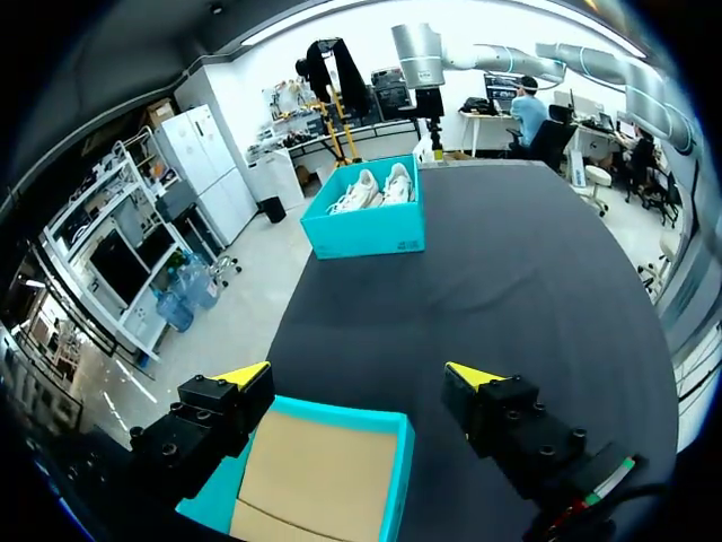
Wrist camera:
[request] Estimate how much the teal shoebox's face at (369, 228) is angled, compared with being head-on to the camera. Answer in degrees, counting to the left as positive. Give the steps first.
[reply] Normal (right, down, forward): [-0.17, 0.72, -0.68]
Result: 10
